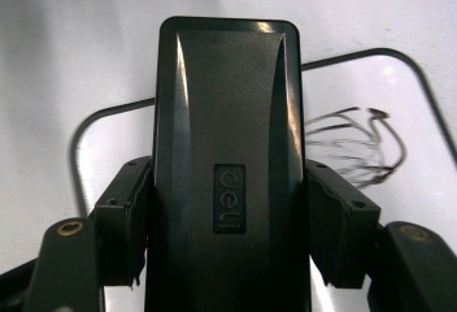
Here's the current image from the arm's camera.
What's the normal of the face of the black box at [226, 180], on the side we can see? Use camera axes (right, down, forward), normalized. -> [0.12, -0.14, -0.98]
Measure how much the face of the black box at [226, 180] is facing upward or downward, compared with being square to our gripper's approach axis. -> up by 26°
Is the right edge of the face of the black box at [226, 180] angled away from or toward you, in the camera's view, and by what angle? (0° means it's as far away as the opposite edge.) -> away by 6°
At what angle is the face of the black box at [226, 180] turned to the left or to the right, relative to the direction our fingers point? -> left by 1°
